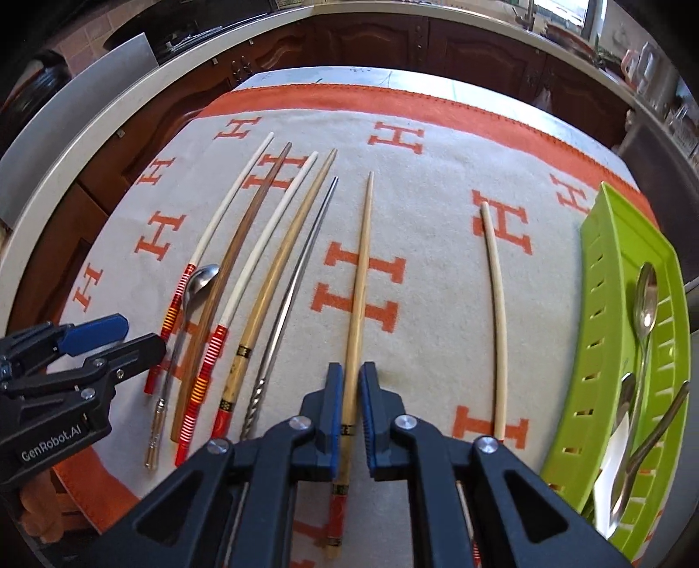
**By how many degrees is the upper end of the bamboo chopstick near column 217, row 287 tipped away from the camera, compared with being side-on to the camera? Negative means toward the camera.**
23

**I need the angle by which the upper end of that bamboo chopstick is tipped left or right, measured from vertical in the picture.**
right by 21°

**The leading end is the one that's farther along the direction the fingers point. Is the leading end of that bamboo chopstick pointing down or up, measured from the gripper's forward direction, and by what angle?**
up by 53°

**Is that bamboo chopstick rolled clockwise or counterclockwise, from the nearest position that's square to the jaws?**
clockwise

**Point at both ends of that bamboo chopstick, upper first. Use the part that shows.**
column 291, row 143 and column 174, row 441

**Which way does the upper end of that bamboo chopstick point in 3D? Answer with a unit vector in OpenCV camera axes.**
(0.20, -0.88, 0.43)

